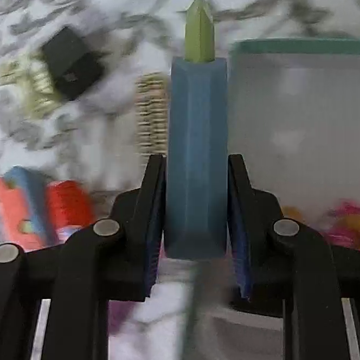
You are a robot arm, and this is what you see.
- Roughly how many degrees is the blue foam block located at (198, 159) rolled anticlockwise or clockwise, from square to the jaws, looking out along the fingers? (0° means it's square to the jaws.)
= Clockwise by 2°
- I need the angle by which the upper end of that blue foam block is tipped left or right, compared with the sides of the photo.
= Right by 2°
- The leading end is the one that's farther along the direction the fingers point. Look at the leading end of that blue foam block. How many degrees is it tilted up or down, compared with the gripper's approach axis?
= Up by 56°
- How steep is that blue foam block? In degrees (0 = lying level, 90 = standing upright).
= 9°
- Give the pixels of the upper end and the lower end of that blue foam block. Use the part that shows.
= (200, 58) and (195, 259)
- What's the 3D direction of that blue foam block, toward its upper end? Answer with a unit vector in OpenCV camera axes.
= [0.04, -1.00, 0.03]
